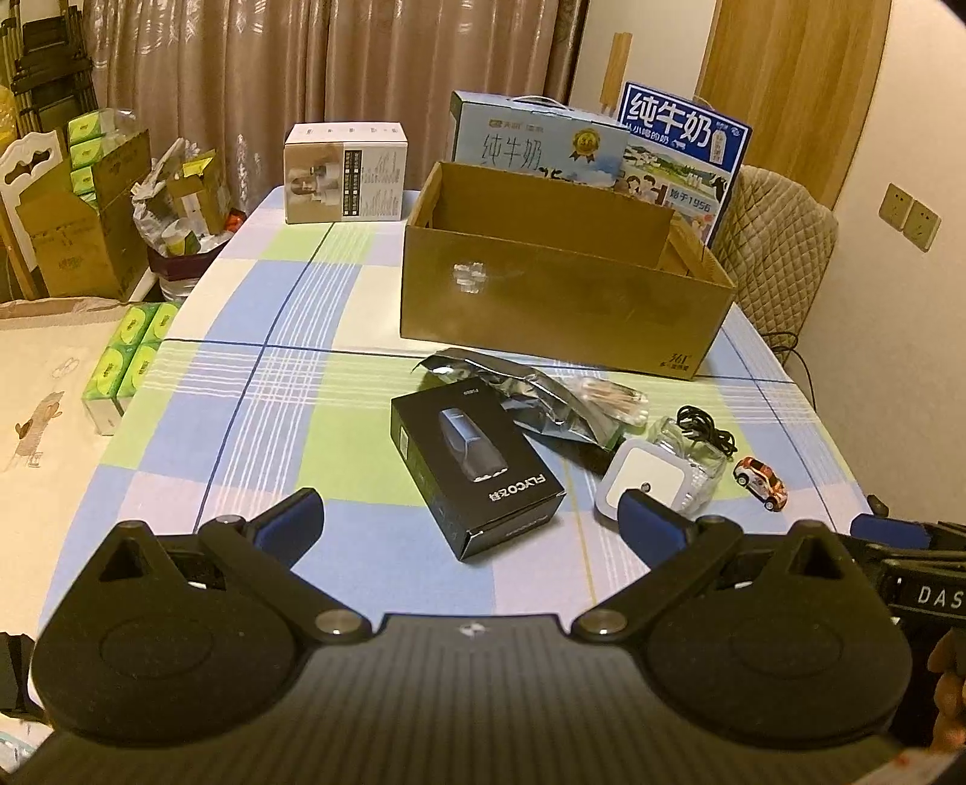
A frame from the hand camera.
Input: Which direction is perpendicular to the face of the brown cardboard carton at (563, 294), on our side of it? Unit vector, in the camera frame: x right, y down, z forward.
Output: (-0.05, 0.72, -0.70)
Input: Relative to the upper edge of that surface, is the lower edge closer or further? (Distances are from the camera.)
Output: further
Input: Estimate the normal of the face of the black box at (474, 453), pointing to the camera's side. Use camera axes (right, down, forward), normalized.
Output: (0.14, -0.71, -0.69)
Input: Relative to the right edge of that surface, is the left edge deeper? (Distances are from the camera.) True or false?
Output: false
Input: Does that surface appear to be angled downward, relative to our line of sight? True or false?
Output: false
